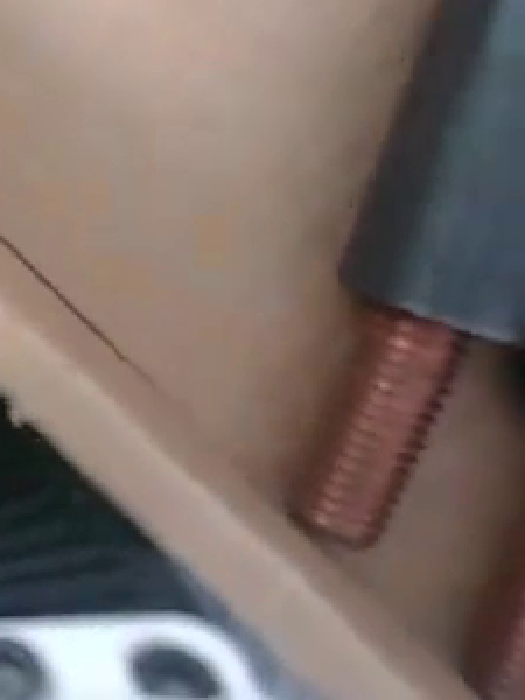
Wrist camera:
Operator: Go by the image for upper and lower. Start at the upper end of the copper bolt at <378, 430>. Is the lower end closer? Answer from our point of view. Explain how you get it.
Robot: Ends: lower <332, 543>; upper <423, 317>
Axis, upper to lower (right, down, forward): [-0.35, 0.91, 0.22]
Result: No.
